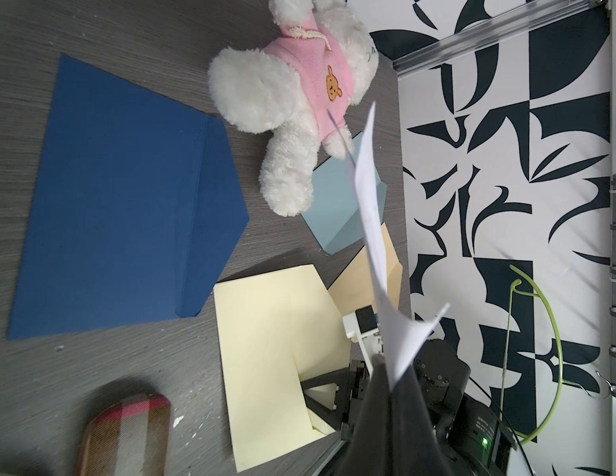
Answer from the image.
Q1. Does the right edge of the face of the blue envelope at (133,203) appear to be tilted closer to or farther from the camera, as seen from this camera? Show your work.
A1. Normal (right, down, forward): x=0.62, y=0.01, z=-0.79
Result: farther

